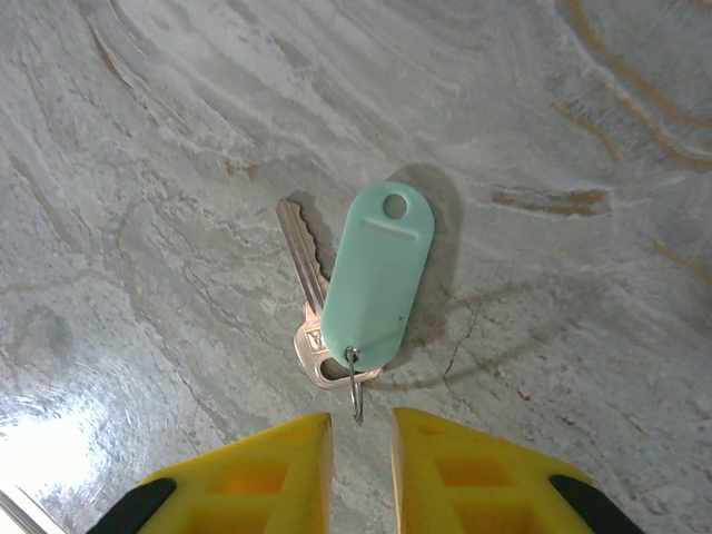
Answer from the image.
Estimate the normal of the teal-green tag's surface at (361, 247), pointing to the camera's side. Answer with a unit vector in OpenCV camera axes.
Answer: x=-0.18, y=0.08, z=-0.98
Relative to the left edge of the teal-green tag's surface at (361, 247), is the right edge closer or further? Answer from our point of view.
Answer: closer
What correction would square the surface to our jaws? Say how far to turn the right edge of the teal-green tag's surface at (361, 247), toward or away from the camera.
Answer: turn it away from the camera by 10°
